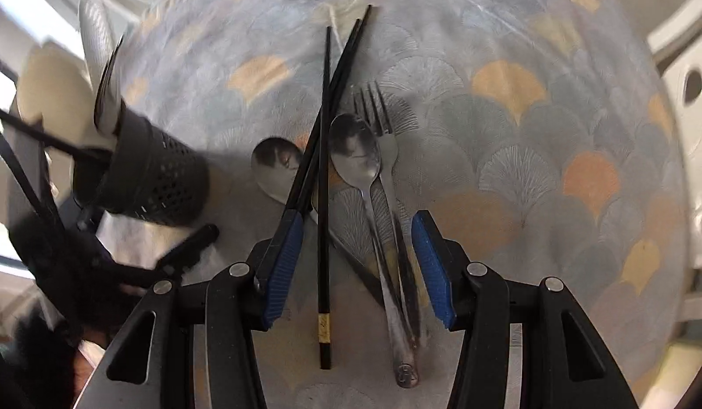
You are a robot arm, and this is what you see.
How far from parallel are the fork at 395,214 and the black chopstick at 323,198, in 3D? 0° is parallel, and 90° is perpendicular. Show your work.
Ends: upper 371,81; lower 414,347
Axis, lower to upper (right, down, forward): [-0.13, -0.98, 0.15]
Other ends: upper 328,26; lower 326,369
Other axis, lower to upper: [-0.01, -0.99, 0.13]
Result: 7°
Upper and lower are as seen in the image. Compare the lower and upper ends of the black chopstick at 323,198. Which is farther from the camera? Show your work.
Ends: upper 328,26; lower 326,369
Axis, lower to upper (right, down, forward): [-0.01, -0.99, 0.13]
Result: upper
